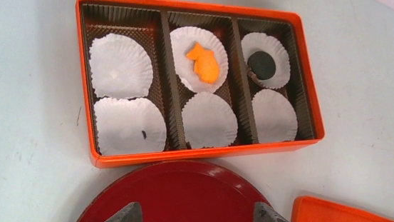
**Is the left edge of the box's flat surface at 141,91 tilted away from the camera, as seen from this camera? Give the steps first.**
Normal (right, down, forward): (0.31, -0.32, -0.89)
Result: no

